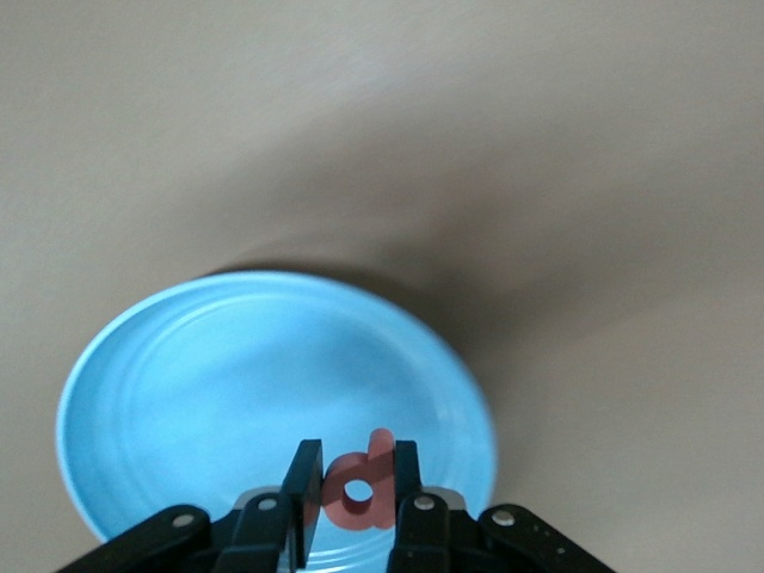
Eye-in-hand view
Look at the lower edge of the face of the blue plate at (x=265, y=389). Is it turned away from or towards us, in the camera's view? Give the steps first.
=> Normal (right, down, forward): (-0.01, 0.34, -0.94)
Result: away
